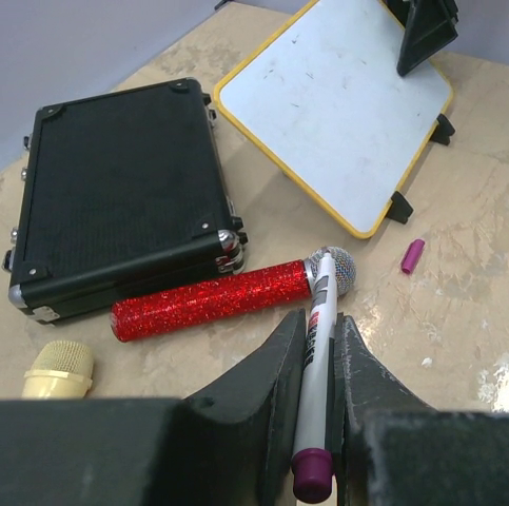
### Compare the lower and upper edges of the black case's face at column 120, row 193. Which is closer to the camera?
Lower.

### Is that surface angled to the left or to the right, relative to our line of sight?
Left.

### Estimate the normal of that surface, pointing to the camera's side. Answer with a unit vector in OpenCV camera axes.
x=-0.20, y=-0.57, z=-0.79

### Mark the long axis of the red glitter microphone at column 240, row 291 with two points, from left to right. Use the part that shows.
column 112, row 329 and column 353, row 258

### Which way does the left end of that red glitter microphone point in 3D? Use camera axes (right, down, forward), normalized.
x=-0.95, y=0.28, z=0.11

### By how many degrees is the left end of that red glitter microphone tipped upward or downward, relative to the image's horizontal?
Down by 17 deg.

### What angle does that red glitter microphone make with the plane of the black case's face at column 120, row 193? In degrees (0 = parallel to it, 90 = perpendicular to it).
3 deg.

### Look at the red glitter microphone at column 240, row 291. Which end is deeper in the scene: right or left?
Left.

